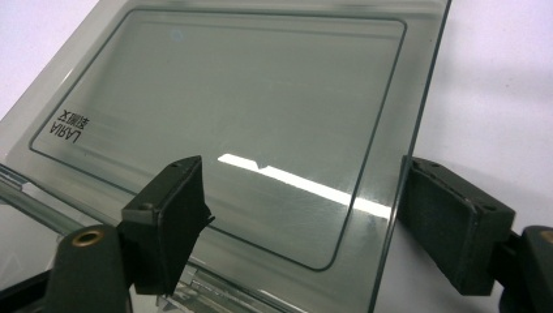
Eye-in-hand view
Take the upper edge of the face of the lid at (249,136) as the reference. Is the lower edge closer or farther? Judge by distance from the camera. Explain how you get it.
Normal (right, down, forward): x=-0.30, y=-0.33, z=-0.89
Result: Closer

